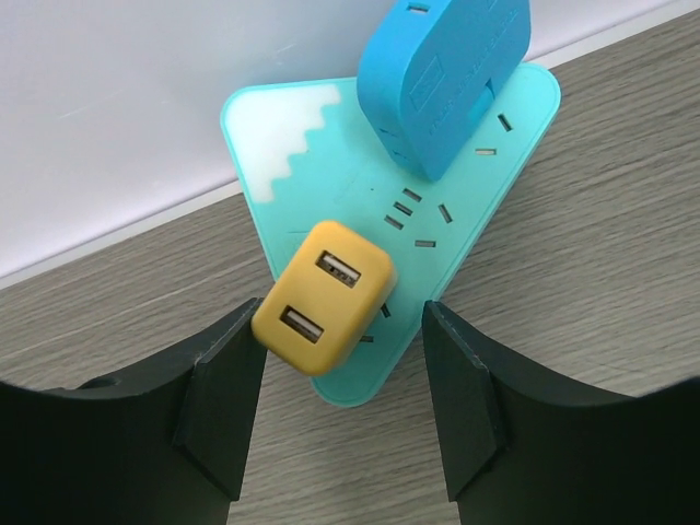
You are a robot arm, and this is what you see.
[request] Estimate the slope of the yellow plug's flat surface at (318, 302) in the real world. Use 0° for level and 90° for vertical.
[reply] 17 degrees
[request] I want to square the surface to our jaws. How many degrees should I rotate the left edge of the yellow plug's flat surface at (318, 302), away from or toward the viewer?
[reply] Turn it toward the viewer by 1 degree
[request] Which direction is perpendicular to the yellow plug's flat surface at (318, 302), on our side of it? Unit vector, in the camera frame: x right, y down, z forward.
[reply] x=-0.02, y=-0.11, z=-0.99
